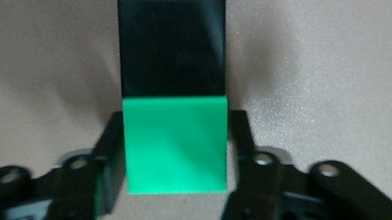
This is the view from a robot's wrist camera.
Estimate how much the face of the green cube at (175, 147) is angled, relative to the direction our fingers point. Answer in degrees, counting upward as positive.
0
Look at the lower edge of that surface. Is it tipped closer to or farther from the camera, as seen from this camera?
Farther
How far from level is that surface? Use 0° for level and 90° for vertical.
2°
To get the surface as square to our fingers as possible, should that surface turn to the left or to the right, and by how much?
Turn it left by 3°
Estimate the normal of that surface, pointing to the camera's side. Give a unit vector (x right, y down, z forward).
x=0.04, y=0.41, z=-0.91
